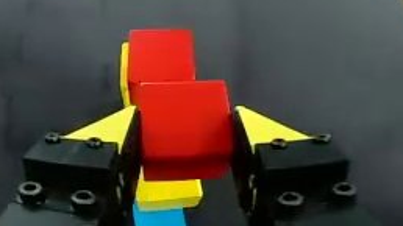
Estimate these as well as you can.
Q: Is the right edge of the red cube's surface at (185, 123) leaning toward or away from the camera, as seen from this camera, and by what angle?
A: Away by 2 deg
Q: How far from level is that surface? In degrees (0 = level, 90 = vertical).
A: 4 deg
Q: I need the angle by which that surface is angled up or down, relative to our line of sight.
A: Up by 21 deg
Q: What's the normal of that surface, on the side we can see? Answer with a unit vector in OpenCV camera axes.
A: (0.08, -0.39, -0.92)
